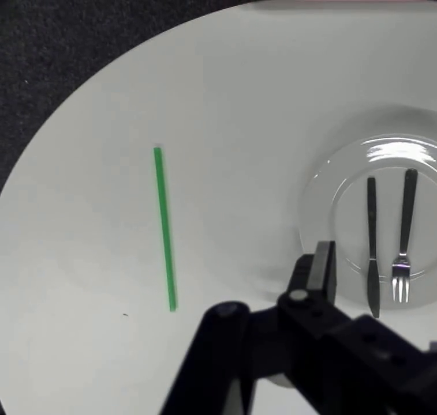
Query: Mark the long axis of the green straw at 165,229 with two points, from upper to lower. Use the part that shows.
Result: 157,147 and 173,311
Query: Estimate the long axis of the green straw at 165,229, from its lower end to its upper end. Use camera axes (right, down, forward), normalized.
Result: (-0.04, -0.94, -0.33)
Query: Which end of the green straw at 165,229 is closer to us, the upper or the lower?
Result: The upper end
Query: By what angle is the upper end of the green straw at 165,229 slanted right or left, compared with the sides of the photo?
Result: Left by 6°
